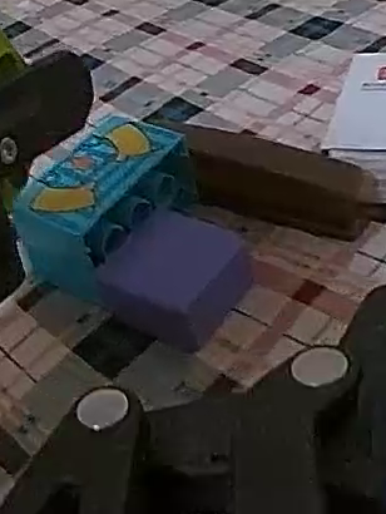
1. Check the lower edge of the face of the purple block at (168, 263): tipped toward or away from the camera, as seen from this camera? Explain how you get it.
Normal (right, down, forward): x=-0.18, y=-0.74, z=-0.65
Result: Toward.
